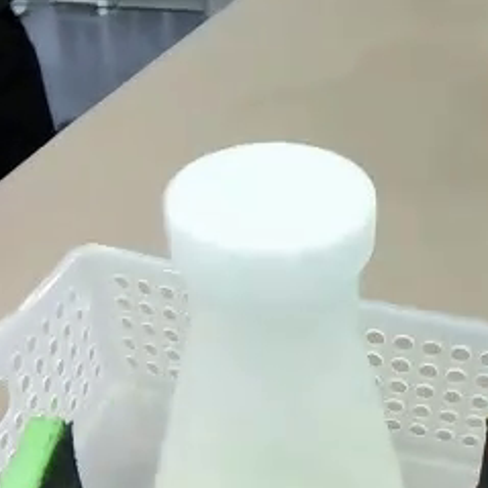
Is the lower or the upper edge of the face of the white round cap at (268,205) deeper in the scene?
Upper
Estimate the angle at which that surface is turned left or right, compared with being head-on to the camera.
1 degree left
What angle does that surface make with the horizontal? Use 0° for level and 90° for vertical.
1 degree
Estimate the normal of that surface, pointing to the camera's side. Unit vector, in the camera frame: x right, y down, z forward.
(-0.03, -0.82, -0.58)
